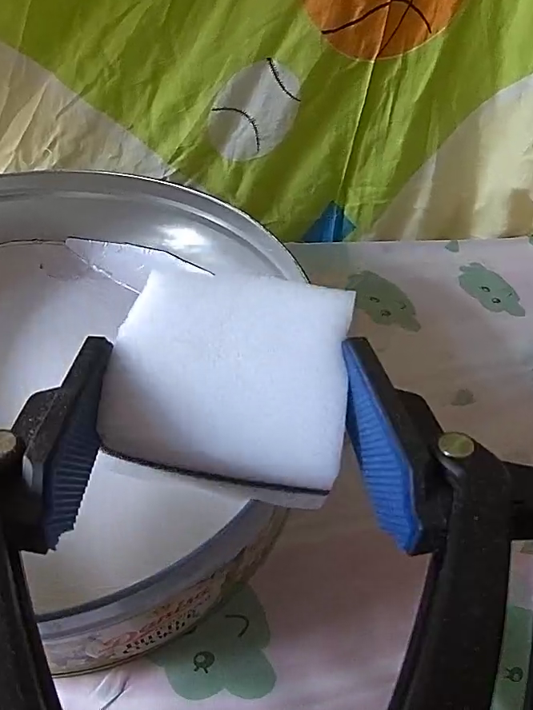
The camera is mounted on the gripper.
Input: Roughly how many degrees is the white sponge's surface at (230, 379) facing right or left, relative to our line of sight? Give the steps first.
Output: Normal (right, down, forward): x=0.05, y=-0.47, z=-0.88
Result: 0 degrees
